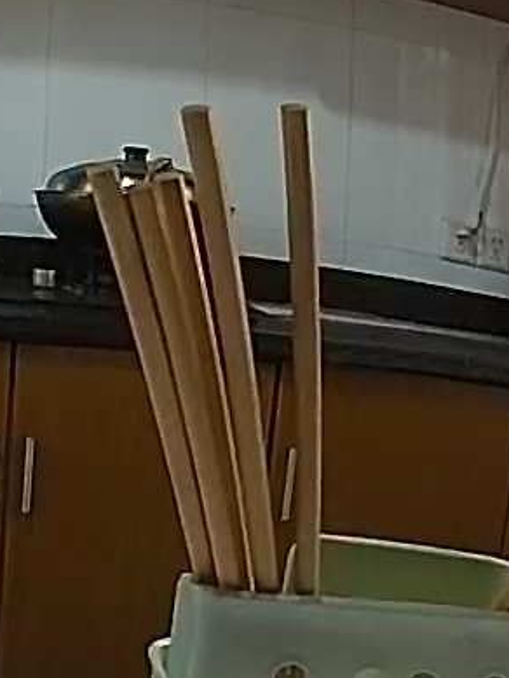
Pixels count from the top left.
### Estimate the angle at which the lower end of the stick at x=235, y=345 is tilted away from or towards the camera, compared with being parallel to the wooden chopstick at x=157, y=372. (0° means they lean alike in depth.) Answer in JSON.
{"direction": "towards", "degrees": 2}

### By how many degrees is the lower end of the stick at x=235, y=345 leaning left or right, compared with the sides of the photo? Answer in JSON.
{"direction": "right", "degrees": 8}

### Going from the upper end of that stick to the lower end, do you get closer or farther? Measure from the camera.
Farther

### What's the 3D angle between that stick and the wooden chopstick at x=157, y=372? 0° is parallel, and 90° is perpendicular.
3°

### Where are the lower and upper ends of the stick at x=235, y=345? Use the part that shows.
x=264, y=589 and x=192, y=105

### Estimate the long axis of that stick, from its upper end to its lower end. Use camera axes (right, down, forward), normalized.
[0.10, 0.89, 0.45]

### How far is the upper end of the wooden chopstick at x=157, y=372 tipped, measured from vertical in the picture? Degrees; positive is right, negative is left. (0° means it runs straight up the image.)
-14

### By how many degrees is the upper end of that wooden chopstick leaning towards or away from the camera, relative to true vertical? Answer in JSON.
{"direction": "towards", "degrees": 24}

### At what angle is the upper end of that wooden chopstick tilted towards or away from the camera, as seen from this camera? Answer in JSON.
{"direction": "towards", "degrees": 30}

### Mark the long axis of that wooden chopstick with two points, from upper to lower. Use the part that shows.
x=102, y=165 and x=205, y=583

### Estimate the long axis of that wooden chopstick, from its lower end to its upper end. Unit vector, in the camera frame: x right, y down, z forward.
[-0.14, -0.87, -0.47]

